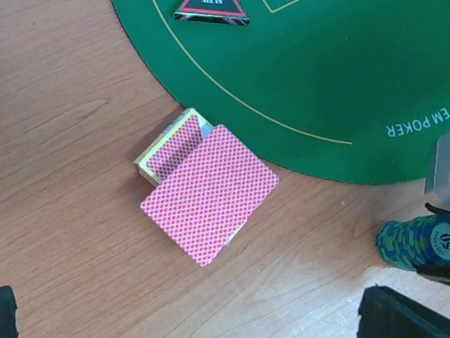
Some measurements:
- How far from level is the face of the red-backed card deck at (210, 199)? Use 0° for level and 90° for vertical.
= 2°
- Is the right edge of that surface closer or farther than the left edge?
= farther
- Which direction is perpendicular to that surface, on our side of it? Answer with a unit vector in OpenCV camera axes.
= (0.27, -0.19, -0.94)
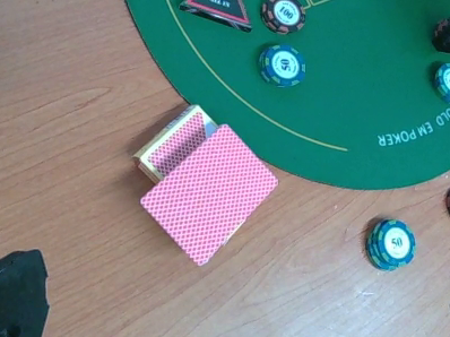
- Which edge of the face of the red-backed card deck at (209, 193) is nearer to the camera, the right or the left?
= left
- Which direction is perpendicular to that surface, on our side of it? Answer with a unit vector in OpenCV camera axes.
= (0.30, -0.18, -0.94)
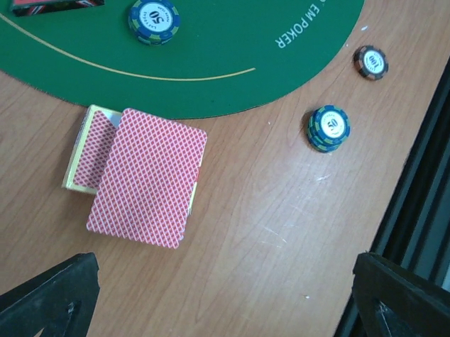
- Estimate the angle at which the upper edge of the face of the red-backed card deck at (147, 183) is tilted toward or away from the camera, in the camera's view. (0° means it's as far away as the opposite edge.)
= away by 5°
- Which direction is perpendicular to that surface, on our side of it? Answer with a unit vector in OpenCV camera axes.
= (0.27, -0.13, -0.95)
